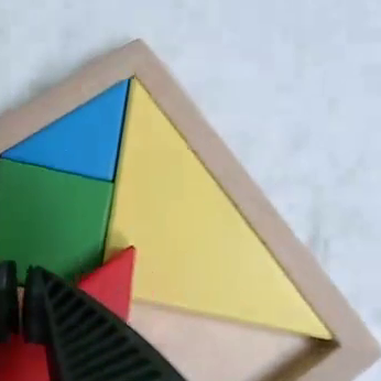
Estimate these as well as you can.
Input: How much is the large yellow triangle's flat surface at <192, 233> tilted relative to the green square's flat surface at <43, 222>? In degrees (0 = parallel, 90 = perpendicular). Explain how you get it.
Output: Normal (right, down, forward): x=0.38, y=-0.22, z=-0.90
Other normal: x=0.36, y=-0.22, z=-0.91
Result: 1°
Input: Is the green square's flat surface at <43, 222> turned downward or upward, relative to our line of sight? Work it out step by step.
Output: Normal (right, down, forward): x=0.36, y=-0.22, z=-0.91
Result: upward
